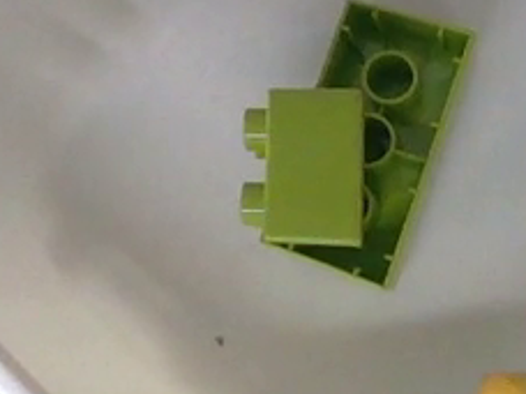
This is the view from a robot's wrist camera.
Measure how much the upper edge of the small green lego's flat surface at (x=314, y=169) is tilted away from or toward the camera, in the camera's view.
away from the camera by 8°
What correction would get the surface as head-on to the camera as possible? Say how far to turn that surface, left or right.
turn it right by 9°
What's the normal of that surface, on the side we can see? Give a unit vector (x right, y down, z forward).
[-0.21, -0.10, -0.97]
